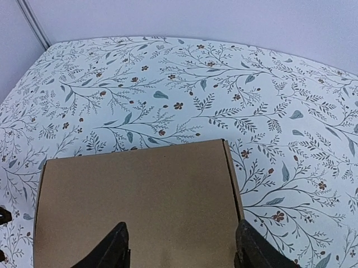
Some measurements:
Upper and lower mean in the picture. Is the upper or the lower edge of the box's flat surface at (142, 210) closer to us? The lower edge
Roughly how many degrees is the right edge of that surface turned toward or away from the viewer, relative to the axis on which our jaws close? 5° toward the viewer
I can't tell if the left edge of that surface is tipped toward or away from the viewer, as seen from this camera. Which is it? Away from the viewer
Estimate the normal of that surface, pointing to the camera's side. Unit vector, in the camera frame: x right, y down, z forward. x=-0.10, y=-0.54, z=-0.83
